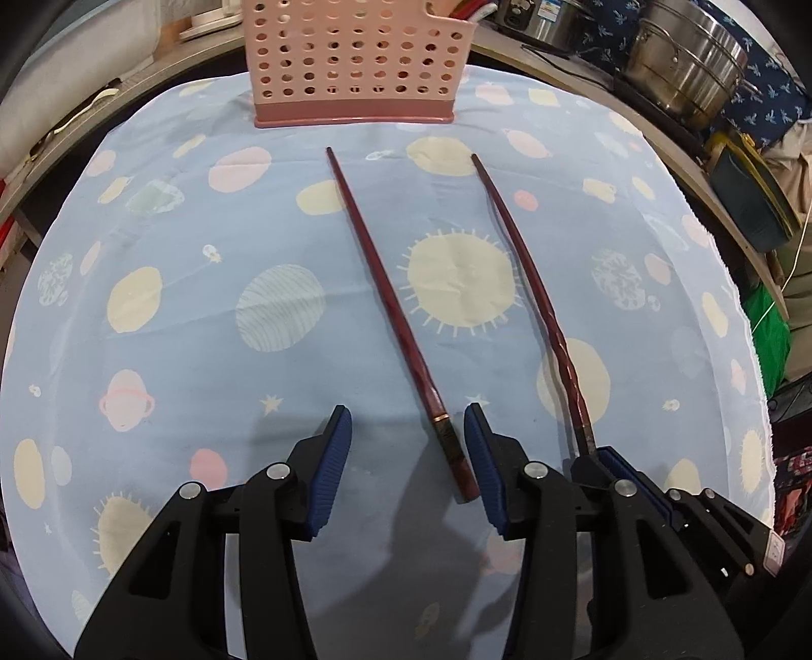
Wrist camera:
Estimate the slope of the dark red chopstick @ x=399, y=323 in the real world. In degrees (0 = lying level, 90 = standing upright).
0°.
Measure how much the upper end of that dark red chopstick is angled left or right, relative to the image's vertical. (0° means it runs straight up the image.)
23° left.
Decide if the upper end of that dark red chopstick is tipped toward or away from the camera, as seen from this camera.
Away from the camera.
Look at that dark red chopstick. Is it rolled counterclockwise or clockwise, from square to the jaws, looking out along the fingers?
Counterclockwise.
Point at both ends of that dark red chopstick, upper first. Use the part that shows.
x=327, y=147 and x=473, y=499
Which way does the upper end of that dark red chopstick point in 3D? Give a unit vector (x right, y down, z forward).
[-0.36, -0.87, 0.34]
